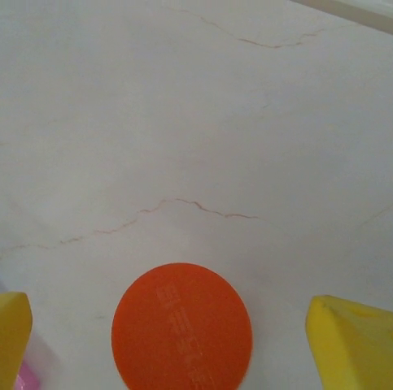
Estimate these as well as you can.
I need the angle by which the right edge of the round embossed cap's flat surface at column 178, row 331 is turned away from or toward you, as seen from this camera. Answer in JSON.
{"direction": "toward", "degrees": 7}

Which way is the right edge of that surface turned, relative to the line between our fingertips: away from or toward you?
Toward

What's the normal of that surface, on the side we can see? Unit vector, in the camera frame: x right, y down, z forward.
[-0.08, -0.39, -0.92]

